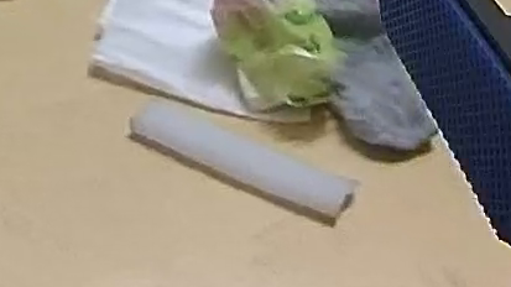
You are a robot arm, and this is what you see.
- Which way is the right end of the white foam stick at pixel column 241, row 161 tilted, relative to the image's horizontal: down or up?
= Down
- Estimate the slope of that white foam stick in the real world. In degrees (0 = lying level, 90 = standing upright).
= 0°
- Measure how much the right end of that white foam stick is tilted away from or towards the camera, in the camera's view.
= 13° towards
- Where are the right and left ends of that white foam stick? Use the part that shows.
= column 348, row 206 and column 136, row 111
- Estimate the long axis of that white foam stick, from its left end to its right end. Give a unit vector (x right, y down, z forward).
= [0.88, 0.43, -0.21]
